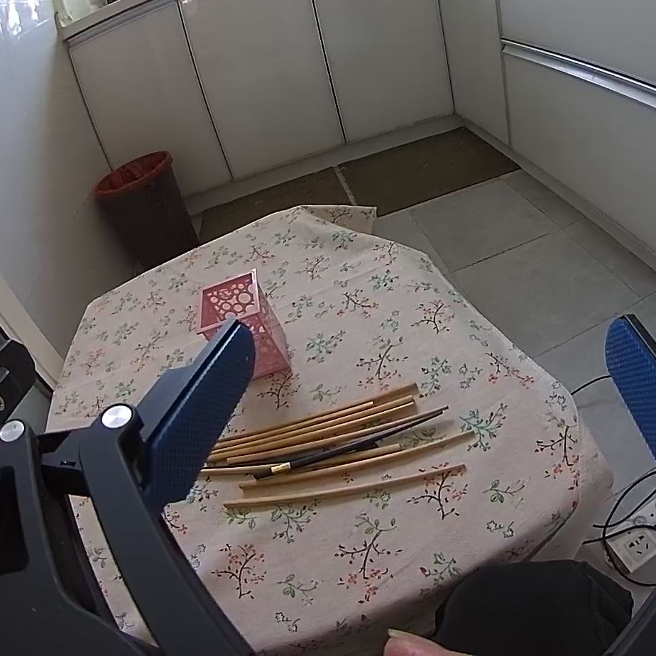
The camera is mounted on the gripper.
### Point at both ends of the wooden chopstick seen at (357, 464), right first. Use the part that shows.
(473, 433) and (238, 484)

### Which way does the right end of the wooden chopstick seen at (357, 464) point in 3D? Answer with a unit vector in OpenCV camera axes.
(0.96, -0.25, -0.15)

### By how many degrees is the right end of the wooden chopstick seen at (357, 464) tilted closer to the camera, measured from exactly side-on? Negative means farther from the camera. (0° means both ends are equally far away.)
10

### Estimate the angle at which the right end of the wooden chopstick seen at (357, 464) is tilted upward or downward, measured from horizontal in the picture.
up by 12°

